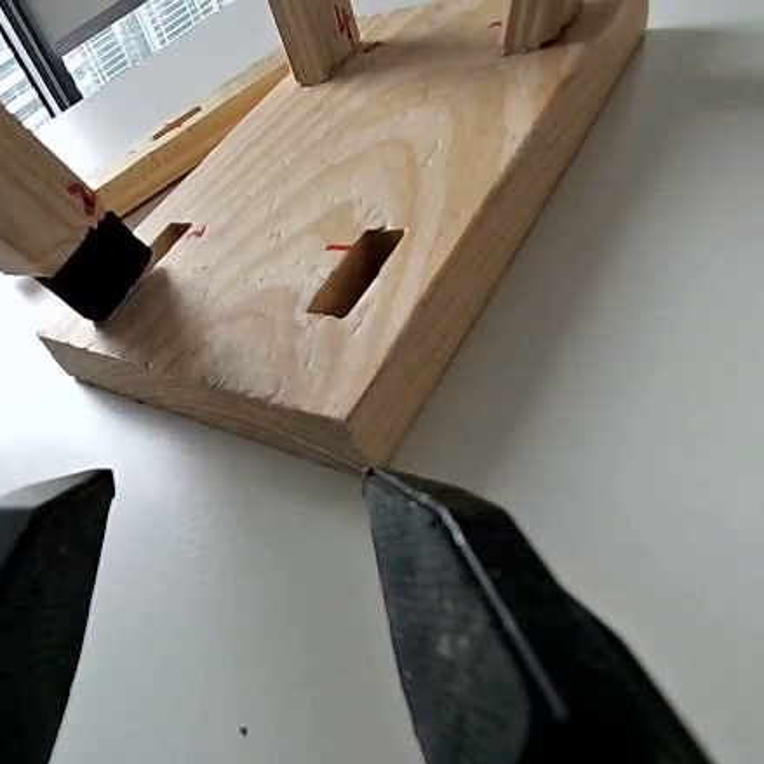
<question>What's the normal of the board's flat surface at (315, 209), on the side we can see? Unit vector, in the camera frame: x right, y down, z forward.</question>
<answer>(-0.21, -0.65, -0.73)</answer>
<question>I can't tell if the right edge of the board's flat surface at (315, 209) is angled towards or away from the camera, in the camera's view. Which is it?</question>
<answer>Towards the camera.</answer>
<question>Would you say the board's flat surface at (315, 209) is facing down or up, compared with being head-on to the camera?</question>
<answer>Up.</answer>
